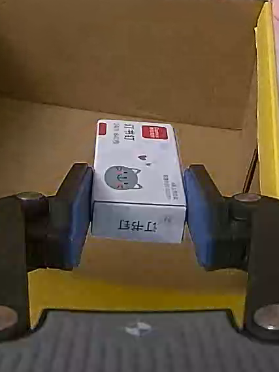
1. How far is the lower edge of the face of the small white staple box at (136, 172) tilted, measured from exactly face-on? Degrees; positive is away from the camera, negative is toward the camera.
-53
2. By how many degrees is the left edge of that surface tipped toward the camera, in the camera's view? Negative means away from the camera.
5
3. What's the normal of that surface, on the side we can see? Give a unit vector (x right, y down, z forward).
[0.06, -0.78, -0.62]
